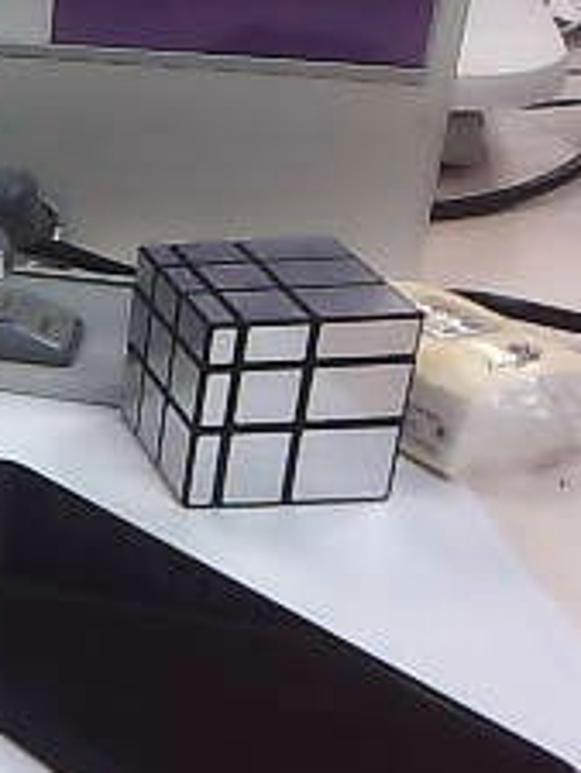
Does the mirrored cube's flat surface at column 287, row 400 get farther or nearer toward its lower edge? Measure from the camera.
farther
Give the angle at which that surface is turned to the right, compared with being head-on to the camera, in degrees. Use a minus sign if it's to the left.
24
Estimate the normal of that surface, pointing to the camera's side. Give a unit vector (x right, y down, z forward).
(0.36, 0.44, -0.82)
